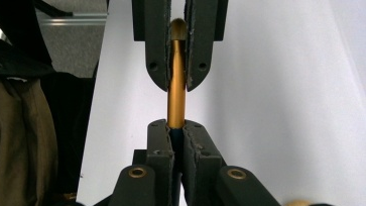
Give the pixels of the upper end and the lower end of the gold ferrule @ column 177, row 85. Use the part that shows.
column 179, row 40 and column 175, row 127
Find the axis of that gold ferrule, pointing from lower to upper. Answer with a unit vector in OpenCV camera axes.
x=0.05, y=-0.99, z=-0.11
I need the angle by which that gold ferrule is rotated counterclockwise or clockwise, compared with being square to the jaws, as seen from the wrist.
clockwise by 1°
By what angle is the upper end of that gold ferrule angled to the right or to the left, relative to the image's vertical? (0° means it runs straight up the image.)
to the right by 3°
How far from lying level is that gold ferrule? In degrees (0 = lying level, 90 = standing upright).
35°
